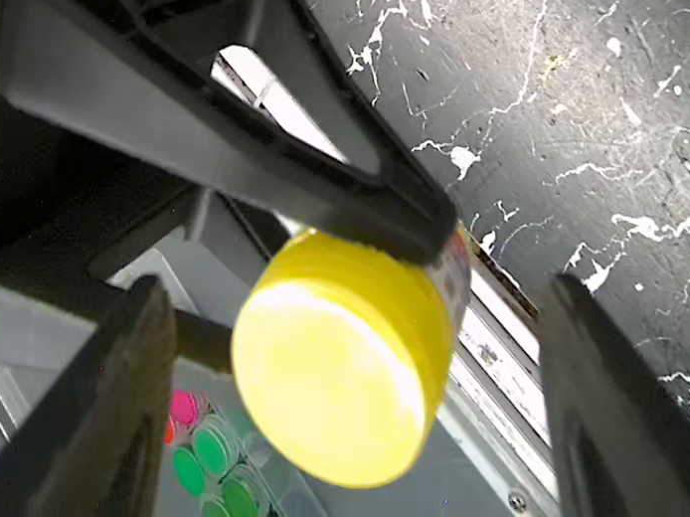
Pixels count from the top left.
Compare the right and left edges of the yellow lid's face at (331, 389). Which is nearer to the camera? right
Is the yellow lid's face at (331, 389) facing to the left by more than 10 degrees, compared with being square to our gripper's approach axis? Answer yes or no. yes
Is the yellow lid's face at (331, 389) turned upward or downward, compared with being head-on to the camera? down
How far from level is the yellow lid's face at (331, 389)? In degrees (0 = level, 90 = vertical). 13 degrees
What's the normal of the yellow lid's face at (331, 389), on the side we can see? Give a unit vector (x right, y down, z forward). [-0.33, 0.51, -0.79]
